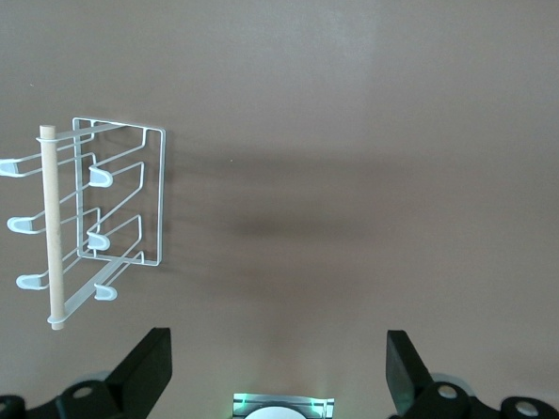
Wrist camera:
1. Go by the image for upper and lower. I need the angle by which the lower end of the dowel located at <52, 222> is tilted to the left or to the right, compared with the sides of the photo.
To the right by 3°.
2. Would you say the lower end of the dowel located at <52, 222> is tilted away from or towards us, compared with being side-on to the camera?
Away from us.
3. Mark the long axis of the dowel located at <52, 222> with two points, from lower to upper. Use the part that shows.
<58, 320> and <48, 126>
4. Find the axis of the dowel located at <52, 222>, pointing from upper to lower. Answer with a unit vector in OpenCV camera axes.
[-0.13, 0.94, 0.33]
